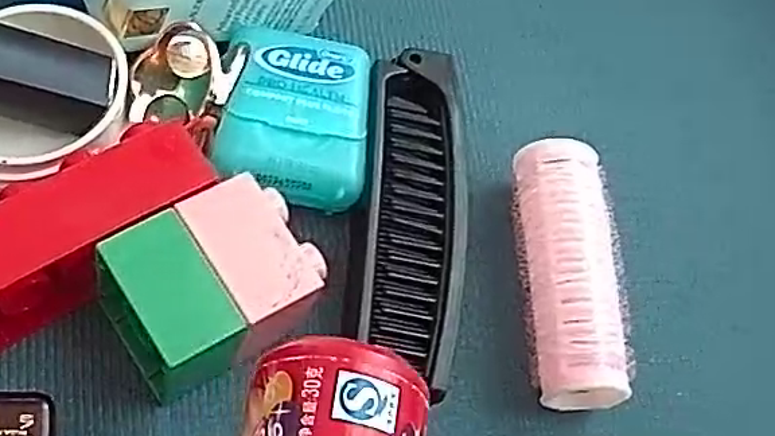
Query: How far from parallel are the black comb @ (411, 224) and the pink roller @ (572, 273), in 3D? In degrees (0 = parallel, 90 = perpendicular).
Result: 8 deg
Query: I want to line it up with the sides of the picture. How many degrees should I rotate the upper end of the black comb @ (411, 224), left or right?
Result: Turn it left by 3 deg
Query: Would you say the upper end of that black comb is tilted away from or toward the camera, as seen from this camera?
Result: Away
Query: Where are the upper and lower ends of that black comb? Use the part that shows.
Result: (417, 49) and (400, 400)
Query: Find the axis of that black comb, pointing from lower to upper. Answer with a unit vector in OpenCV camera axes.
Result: x=0.06, y=-0.87, z=0.49
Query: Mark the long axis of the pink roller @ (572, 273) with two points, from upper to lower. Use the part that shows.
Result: (546, 138) and (593, 409)
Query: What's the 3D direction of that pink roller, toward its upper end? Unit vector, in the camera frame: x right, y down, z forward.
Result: x=-0.08, y=-0.88, z=0.47
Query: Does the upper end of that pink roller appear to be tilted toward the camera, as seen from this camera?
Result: No
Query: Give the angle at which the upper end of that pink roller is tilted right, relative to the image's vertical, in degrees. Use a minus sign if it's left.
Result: -10
